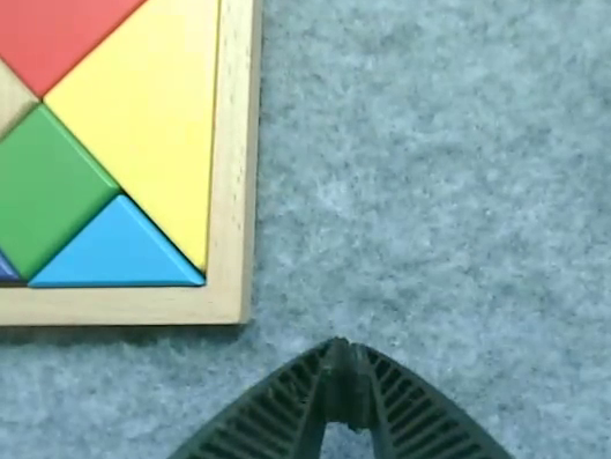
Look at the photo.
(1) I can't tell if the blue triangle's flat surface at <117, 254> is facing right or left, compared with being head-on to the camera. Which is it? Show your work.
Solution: Normal (right, down, forward): [-0.23, -0.17, -0.96]
Result: left
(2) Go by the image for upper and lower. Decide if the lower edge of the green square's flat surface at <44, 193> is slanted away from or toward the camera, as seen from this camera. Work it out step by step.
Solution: Normal (right, down, forward): [-0.22, -0.18, -0.96]
Result: toward the camera
